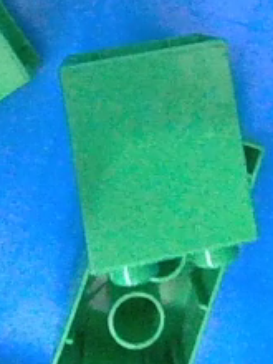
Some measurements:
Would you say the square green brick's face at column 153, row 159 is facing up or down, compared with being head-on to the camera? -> Down
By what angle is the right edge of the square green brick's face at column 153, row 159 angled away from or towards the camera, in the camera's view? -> 4 degrees away
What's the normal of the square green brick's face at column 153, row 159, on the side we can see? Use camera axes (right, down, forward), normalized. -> (0.05, 0.24, -0.97)
